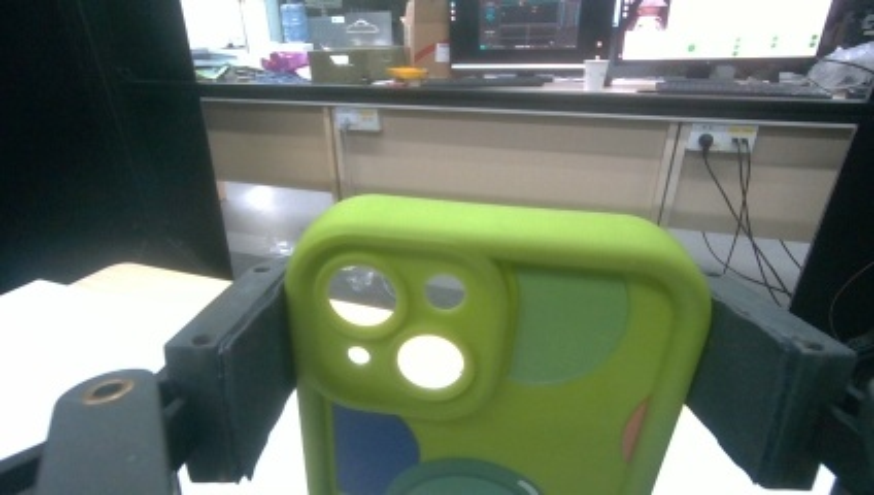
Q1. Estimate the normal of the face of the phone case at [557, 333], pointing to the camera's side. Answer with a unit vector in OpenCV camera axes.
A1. (-0.08, 0.32, -0.95)

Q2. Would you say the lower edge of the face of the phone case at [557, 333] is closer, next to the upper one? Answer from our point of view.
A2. No

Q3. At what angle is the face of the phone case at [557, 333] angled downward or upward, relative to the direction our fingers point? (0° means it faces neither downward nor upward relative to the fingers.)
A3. Down by 1°

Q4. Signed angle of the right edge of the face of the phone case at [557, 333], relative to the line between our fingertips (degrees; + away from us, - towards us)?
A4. -5

